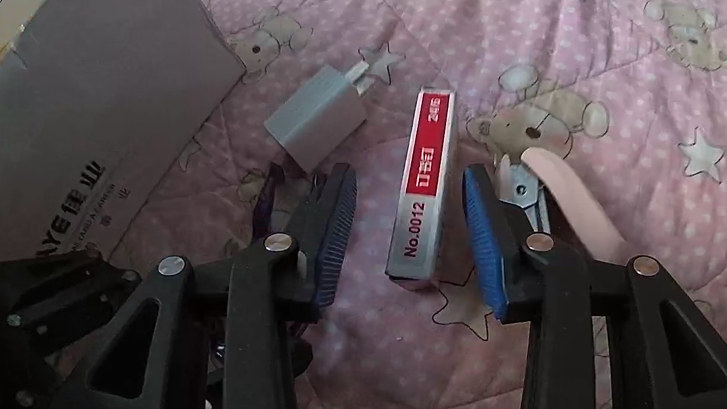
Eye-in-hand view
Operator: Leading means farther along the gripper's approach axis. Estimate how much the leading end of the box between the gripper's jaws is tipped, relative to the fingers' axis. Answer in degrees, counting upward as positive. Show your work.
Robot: Ends: upper column 436, row 89; lower column 410, row 288
Axis, lower to upper (right, down, forward): (0.19, -0.95, 0.25)
Fingers: (0.11, -0.57, 0.82)
Result: 39
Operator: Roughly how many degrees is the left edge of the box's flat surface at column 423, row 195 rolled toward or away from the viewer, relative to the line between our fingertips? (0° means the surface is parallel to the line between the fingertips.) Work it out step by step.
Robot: Normal (right, down, forward): (-0.31, -0.30, -0.90)
Line between the fingertips: (0.99, 0.02, -0.12)
Result: Away by 12 deg.
